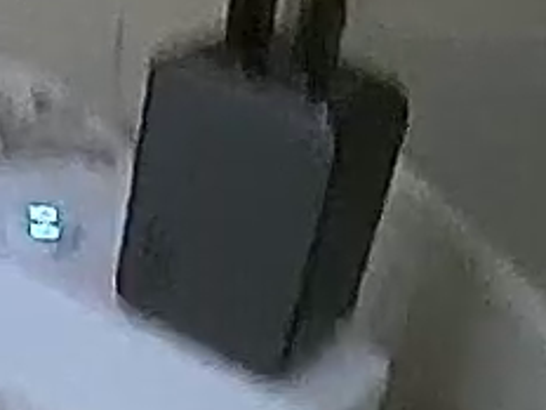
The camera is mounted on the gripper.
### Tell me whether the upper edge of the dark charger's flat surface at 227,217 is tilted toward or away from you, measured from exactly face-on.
toward me

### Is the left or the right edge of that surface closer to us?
the right edge

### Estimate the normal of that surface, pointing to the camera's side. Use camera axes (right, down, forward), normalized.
x=-0.39, y=0.34, z=-0.86

